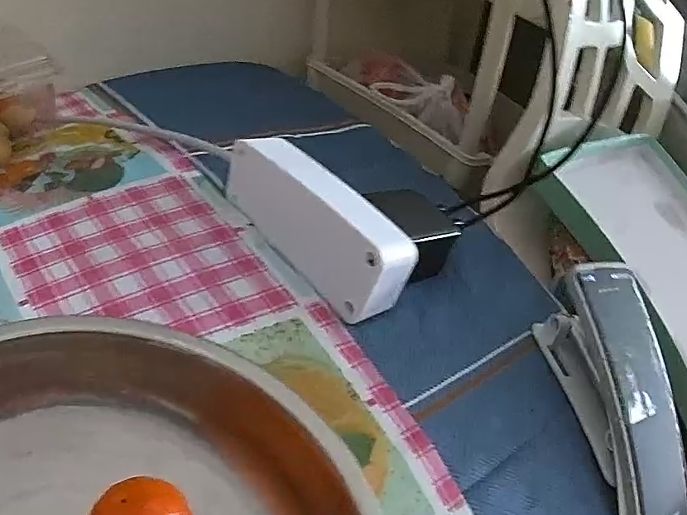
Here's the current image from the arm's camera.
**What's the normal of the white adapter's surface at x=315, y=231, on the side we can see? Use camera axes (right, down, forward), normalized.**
[-0.67, 0.19, -0.72]

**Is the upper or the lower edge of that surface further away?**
Lower.

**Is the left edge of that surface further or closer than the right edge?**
Further.

